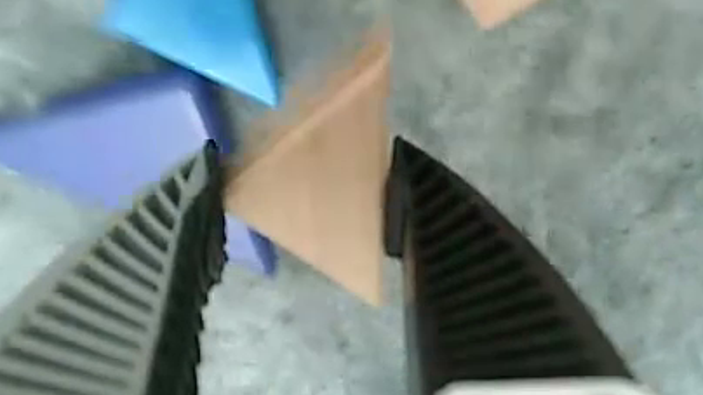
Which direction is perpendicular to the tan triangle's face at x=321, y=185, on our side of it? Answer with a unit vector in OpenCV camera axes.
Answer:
(0.03, 0.67, -0.74)
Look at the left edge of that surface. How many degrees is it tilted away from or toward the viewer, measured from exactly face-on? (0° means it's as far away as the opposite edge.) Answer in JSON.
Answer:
{"direction": "none", "degrees": 0}
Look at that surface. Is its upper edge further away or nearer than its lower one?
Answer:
nearer
